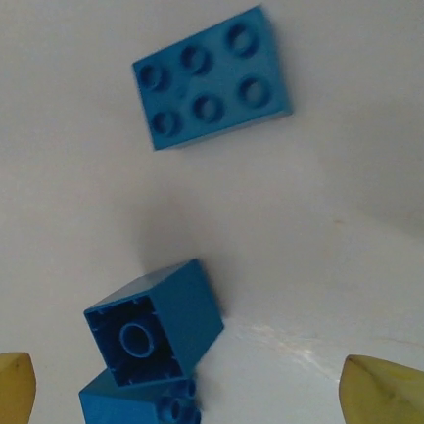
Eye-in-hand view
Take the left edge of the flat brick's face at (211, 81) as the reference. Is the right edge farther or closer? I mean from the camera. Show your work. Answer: Normal (right, down, forward): x=-0.34, y=0.18, z=-0.92
Result: closer
